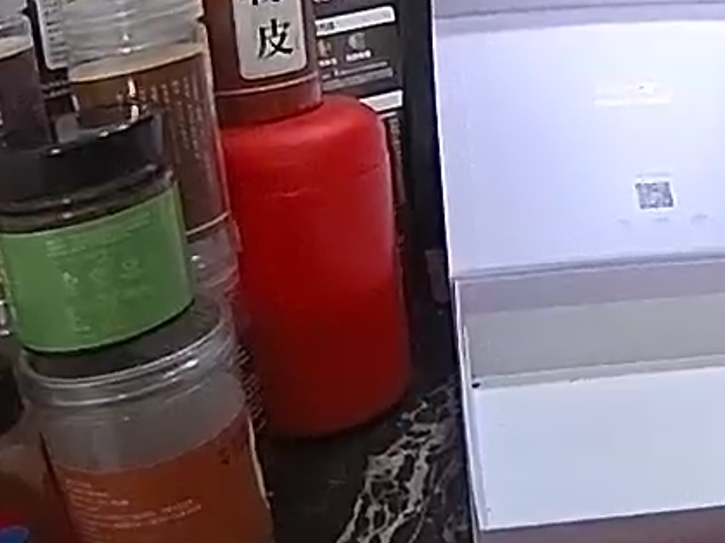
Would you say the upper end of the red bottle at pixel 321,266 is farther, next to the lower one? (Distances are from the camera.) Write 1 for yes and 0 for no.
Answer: 0
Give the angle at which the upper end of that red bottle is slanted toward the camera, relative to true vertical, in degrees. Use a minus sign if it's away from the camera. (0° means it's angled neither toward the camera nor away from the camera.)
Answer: -3
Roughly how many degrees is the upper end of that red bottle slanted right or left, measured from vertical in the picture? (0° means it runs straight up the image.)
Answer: 6 degrees left
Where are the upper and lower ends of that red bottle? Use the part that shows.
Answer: 305,100 and 341,432
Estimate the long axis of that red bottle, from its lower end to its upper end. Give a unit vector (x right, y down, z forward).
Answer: (-0.10, -0.95, -0.29)
